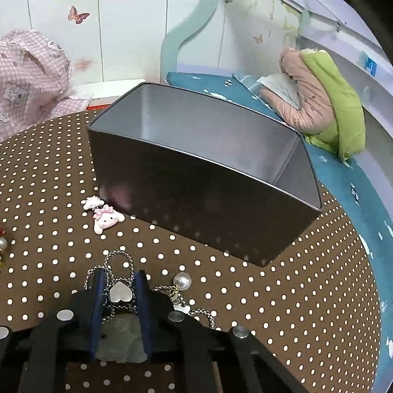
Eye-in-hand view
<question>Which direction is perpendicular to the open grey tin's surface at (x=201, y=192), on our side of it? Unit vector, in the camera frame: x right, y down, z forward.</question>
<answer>x=-0.24, y=0.68, z=-0.70</answer>
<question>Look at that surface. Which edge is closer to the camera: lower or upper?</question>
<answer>The upper edge</answer>
